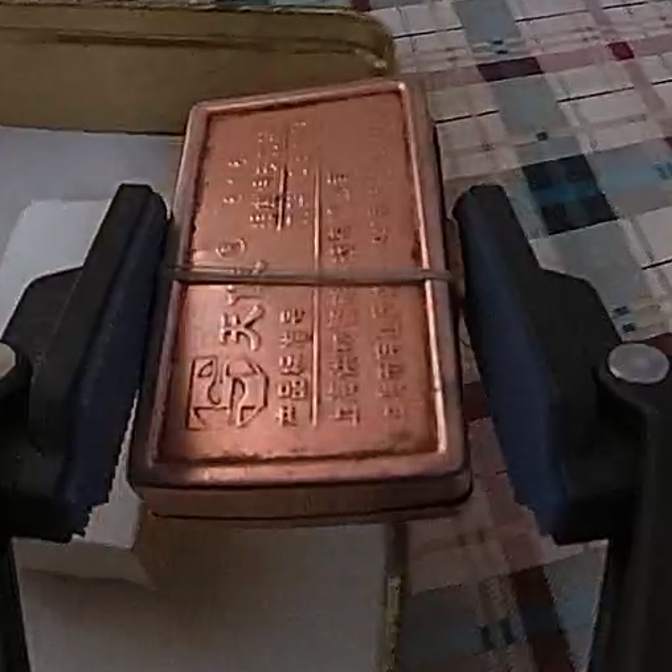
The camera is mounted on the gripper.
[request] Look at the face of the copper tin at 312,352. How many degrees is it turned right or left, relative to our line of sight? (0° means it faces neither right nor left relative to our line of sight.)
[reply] 5° left.
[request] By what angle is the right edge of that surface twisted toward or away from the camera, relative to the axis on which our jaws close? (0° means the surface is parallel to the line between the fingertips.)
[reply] 5° toward.
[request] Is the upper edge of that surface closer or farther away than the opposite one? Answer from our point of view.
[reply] Farther away.
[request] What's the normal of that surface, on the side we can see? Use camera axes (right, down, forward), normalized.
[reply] [-0.06, -0.51, -0.86]
